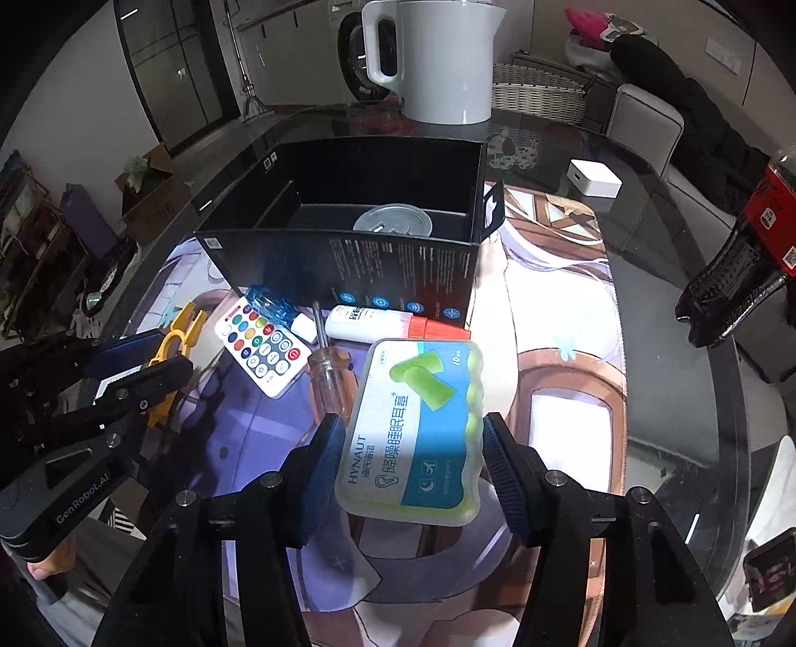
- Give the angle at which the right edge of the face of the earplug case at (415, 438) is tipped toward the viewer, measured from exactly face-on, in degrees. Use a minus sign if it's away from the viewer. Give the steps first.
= Normal (right, down, forward): (-0.16, -0.68, -0.72)
Result: 7
